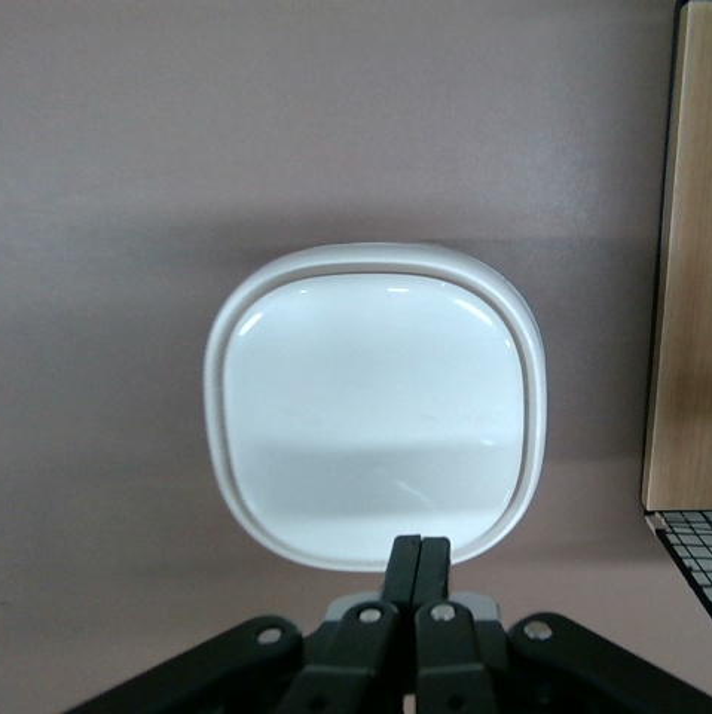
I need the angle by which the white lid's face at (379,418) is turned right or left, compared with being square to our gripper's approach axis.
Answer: 0 deg
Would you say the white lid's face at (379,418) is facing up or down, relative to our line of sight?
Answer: down
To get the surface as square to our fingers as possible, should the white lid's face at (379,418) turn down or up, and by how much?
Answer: turn it 6 deg up
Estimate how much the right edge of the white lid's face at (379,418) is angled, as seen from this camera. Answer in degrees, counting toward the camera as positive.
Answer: 9
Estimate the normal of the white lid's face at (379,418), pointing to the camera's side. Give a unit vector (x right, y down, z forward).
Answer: (-0.18, 0.22, -0.96)
